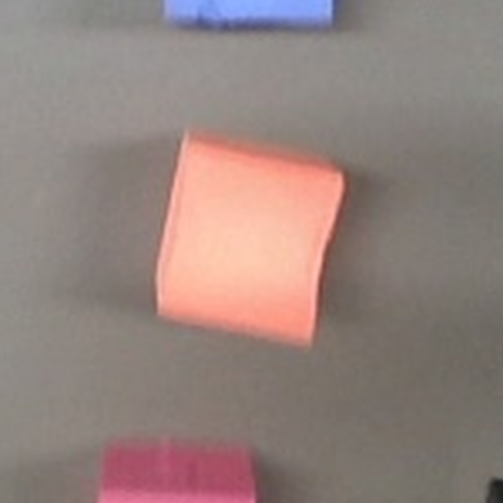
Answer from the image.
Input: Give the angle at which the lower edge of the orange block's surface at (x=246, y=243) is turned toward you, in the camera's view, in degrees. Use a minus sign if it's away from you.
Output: -8
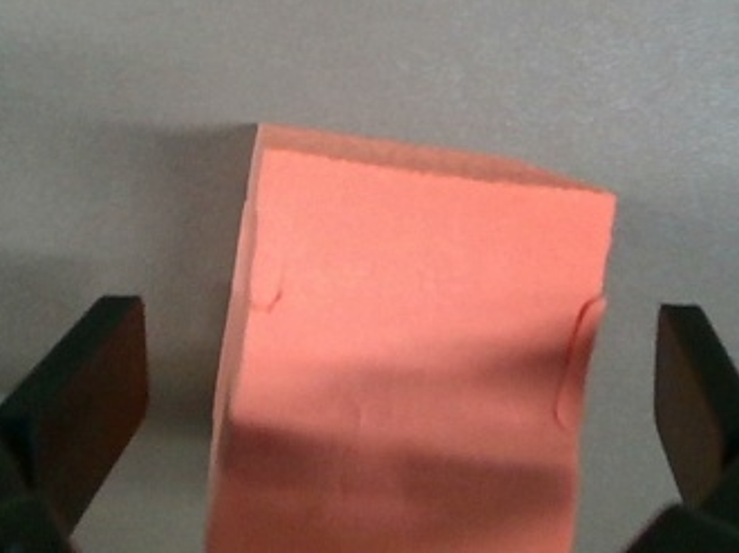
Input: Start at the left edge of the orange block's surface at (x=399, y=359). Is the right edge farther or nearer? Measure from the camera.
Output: Farther.
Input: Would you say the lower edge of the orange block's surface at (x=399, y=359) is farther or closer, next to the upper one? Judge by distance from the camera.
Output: Farther.
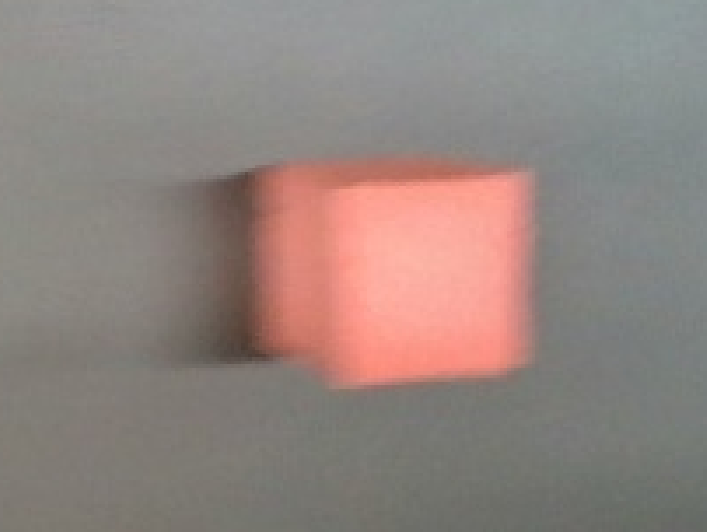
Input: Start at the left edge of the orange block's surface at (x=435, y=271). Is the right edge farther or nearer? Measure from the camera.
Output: Farther.
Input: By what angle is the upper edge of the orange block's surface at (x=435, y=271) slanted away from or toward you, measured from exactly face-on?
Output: Toward me by 13°.
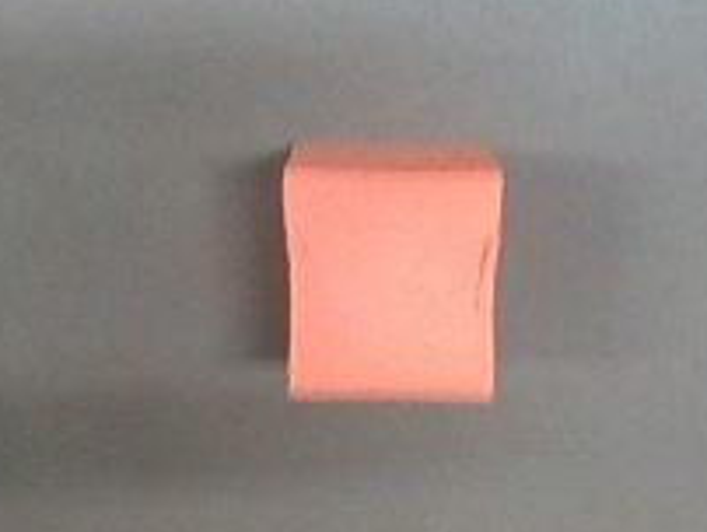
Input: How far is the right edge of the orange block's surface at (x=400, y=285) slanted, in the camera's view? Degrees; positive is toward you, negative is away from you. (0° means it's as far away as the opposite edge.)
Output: 2
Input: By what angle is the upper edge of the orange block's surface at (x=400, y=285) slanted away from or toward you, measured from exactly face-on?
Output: Toward me by 8°.
